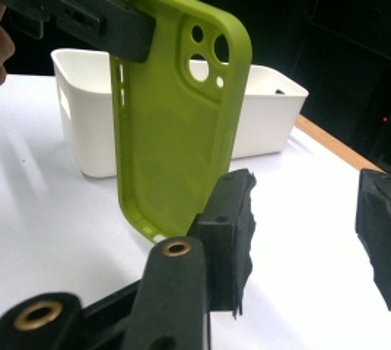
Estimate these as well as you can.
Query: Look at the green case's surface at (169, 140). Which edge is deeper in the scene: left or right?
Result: left
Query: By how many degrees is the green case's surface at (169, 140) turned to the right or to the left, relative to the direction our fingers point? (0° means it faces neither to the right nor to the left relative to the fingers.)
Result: left by 29°
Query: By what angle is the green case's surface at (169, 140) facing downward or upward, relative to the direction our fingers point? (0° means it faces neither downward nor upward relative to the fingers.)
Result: down by 9°
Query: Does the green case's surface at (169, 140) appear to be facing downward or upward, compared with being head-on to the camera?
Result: down
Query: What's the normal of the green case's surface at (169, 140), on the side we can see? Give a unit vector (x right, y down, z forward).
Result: (-0.65, 0.39, -0.65)
